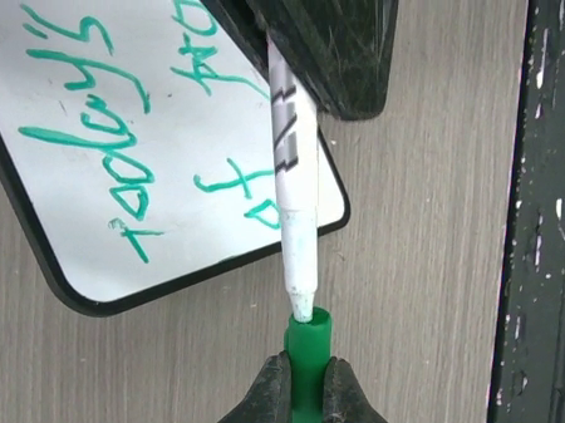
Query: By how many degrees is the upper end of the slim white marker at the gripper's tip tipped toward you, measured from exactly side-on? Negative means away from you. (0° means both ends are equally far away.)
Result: 13
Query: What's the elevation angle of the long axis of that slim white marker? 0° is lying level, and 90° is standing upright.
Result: 21 deg
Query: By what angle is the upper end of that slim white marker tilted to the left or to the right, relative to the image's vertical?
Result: to the left by 4 deg
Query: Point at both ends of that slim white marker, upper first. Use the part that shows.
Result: column 287, row 40 and column 304, row 322
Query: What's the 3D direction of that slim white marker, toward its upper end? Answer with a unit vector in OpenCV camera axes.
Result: [-0.07, -0.97, -0.24]
